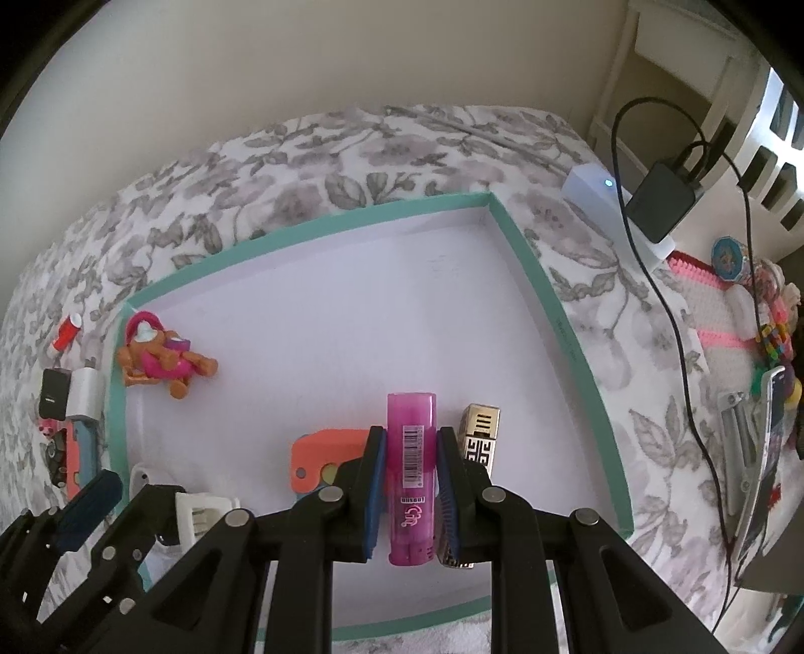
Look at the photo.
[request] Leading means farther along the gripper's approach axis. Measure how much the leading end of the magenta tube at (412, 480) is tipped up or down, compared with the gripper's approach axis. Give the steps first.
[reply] Ends: upper (412, 392); lower (411, 566)
Axis, lower to upper (right, down, forward): [0.00, -0.98, 0.19]
Fingers: [0.02, -0.17, 0.99]
Result: Up by 69 degrees.
